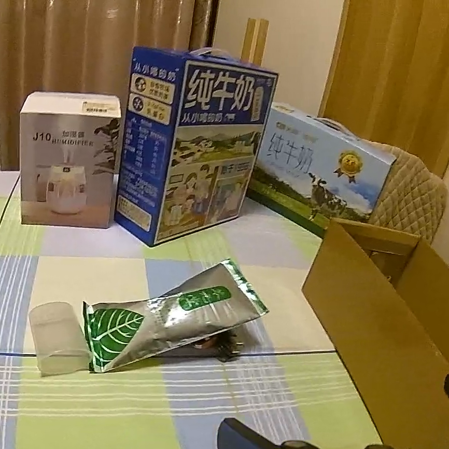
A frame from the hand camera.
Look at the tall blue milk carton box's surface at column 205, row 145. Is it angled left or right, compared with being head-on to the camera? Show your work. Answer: Normal (right, down, forward): (0.74, 0.48, -0.47)
Result: Right
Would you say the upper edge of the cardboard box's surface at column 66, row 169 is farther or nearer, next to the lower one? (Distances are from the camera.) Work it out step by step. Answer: Normal (right, down, forward): (0.26, 0.52, -0.82)
Result: Nearer
